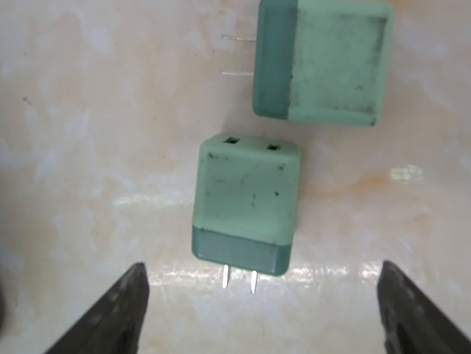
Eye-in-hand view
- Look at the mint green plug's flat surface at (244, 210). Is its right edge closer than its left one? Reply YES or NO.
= YES
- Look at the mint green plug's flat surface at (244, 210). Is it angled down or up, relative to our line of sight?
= down
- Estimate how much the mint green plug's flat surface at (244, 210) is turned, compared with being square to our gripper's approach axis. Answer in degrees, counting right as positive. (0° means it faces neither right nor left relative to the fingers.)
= -10
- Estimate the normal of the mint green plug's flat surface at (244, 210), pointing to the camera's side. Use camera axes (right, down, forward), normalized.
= [-0.27, 0.27, -0.92]
